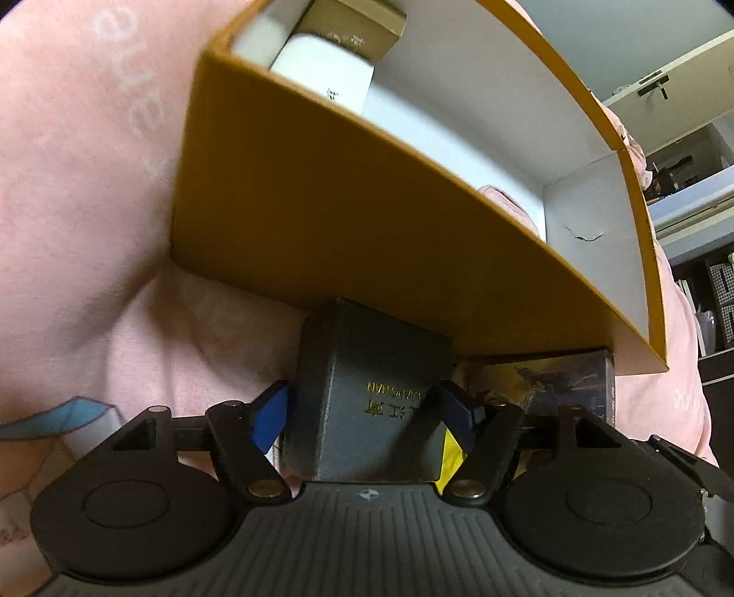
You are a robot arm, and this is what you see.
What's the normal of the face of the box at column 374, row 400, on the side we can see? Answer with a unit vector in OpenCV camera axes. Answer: (0.53, -0.17, -0.83)
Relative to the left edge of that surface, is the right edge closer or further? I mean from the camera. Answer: further
